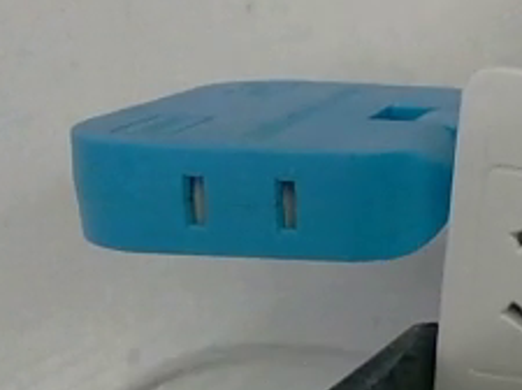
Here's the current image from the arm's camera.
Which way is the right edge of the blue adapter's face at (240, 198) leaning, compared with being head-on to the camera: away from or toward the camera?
toward

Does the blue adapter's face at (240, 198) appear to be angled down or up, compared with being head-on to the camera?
down

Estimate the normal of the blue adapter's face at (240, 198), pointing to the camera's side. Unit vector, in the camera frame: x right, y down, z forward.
(-0.40, 0.21, -0.89)

